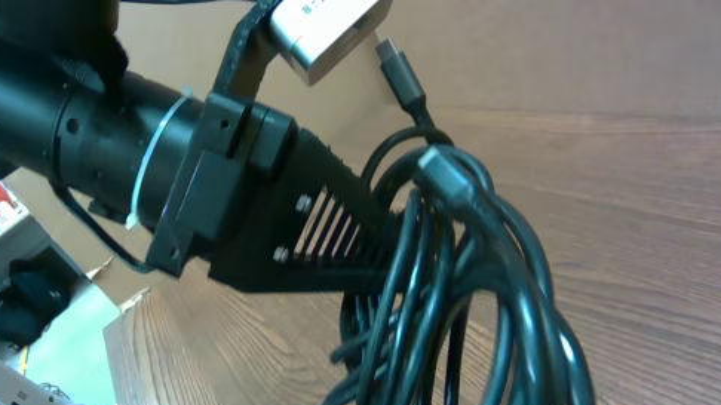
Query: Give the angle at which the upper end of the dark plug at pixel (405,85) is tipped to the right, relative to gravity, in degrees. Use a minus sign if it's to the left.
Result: -5
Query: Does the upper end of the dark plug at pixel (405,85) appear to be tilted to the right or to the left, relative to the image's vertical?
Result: Left.
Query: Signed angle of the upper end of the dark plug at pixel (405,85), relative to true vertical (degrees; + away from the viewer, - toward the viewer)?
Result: 26
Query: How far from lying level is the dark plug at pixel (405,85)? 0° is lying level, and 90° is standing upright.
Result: 64 deg.
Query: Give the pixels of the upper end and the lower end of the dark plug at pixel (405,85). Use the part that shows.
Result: (383,42) and (427,128)
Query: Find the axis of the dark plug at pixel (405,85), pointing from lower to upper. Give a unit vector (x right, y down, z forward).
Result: x=-0.46, y=-0.89, z=-0.04
